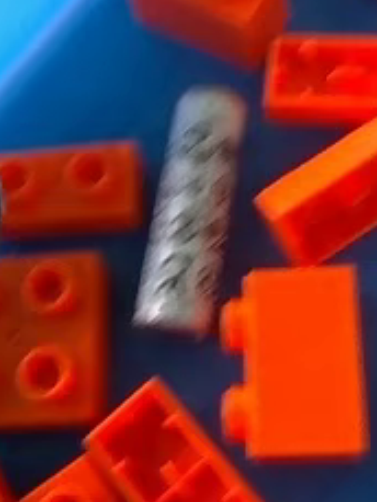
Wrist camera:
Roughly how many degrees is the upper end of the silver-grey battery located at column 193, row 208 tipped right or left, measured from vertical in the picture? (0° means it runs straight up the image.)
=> right by 10°
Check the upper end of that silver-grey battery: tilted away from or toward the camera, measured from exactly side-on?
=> away
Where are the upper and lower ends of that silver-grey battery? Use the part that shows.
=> column 215, row 86 and column 170, row 331
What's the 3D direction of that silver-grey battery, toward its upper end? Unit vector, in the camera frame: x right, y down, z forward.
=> (0.17, -0.94, 0.28)
